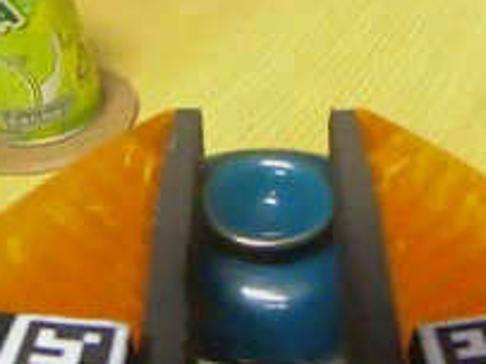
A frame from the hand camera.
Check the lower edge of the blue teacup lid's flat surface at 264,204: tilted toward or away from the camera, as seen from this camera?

toward

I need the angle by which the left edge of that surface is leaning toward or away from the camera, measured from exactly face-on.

away by 3 deg

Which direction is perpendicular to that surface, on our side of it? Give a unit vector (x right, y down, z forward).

x=-0.05, y=-0.70, z=-0.71

